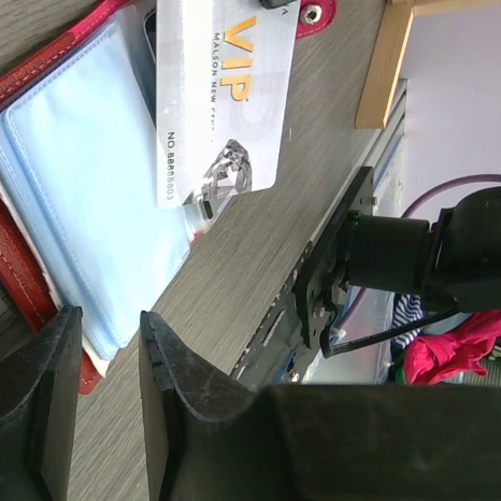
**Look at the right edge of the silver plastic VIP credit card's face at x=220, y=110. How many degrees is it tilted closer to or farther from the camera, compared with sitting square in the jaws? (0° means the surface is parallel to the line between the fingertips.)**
25° farther

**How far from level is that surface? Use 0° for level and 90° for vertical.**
29°

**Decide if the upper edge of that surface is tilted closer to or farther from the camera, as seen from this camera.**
closer

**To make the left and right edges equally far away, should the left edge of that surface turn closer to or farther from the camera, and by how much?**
turn it 37° farther from the camera

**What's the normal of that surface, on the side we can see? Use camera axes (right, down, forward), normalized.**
[0.63, 0.43, -0.65]

